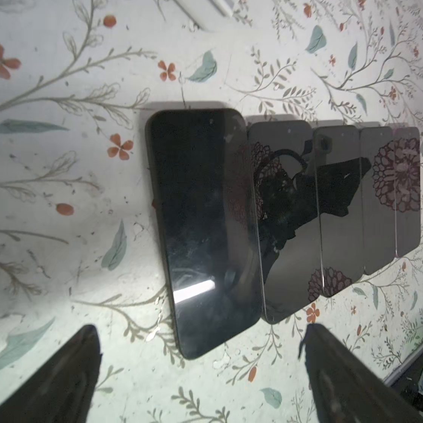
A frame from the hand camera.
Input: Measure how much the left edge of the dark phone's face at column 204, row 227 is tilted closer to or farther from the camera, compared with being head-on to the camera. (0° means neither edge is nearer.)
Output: closer to the camera by 32°
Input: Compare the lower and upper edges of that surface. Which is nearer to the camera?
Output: the upper edge
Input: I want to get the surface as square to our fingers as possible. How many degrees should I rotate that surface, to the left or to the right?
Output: turn it to the left by 33°
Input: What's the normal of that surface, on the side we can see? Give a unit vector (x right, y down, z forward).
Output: x=0.54, y=0.09, z=-0.84
